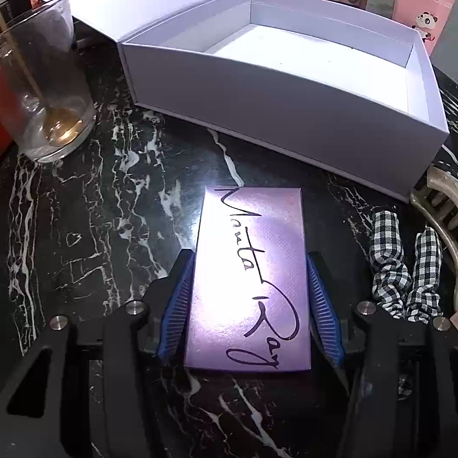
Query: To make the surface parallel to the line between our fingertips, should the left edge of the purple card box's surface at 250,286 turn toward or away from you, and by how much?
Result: 0 degrees.
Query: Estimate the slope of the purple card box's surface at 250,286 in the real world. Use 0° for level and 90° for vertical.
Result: 2 degrees.
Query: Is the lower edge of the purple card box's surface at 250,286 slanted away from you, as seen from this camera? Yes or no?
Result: No.
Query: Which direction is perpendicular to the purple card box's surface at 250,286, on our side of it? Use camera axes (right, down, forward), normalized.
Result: (-0.04, -0.42, -0.91)
